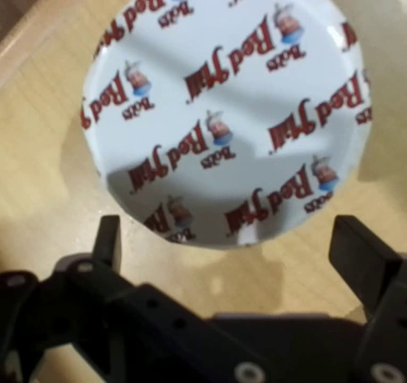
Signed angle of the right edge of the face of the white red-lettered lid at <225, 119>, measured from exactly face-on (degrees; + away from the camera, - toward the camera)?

-1

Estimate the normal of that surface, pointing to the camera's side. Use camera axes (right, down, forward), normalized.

x=-0.07, y=0.24, z=-0.97

